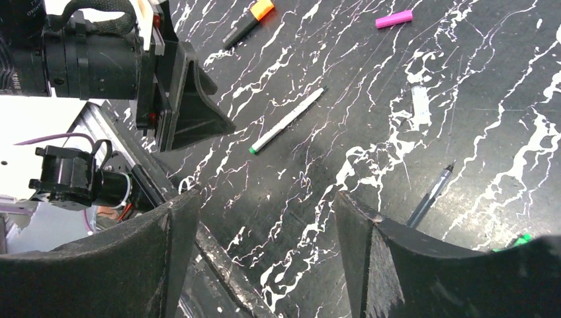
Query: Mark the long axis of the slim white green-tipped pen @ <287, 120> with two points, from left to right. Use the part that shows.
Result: <250, 152> and <325, 86>
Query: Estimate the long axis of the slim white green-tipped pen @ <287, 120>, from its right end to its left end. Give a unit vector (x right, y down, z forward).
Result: [-0.75, 0.63, 0.20]
